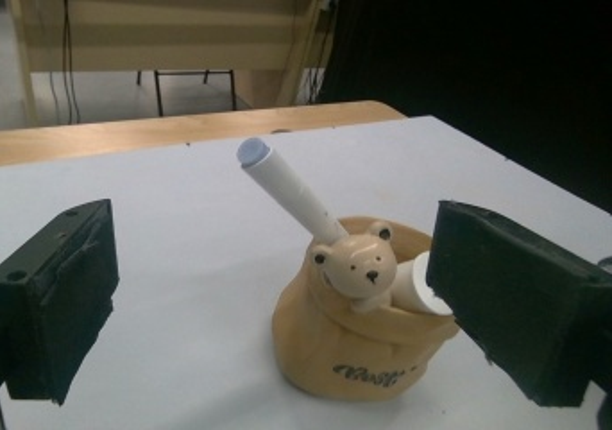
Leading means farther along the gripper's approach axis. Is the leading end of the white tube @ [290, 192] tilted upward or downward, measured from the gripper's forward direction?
Down
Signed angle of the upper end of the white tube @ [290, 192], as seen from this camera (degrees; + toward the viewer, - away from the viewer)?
49
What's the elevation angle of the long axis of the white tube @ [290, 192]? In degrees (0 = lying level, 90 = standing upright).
43 deg
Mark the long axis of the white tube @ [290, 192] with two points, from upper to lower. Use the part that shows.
[243, 143] and [338, 242]
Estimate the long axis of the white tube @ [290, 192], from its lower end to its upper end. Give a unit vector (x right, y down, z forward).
[-0.44, -0.45, -0.77]
